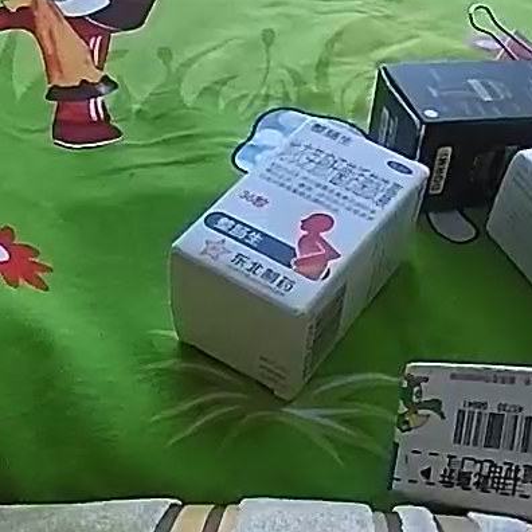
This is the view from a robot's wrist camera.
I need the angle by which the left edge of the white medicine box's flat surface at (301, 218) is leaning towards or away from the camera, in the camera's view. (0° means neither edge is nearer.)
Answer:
5 degrees towards
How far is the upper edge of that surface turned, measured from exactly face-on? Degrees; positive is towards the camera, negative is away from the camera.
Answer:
-44
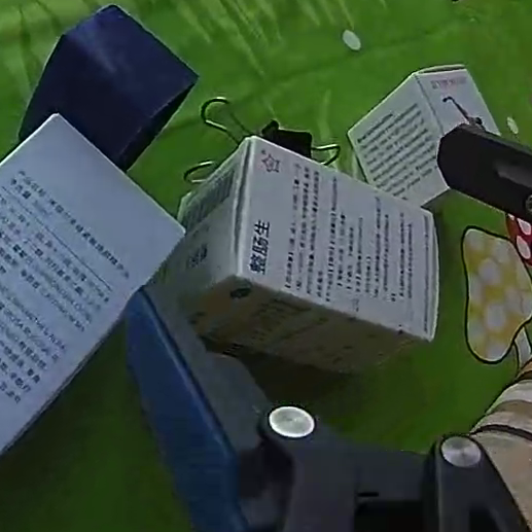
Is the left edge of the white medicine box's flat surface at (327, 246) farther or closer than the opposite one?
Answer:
closer
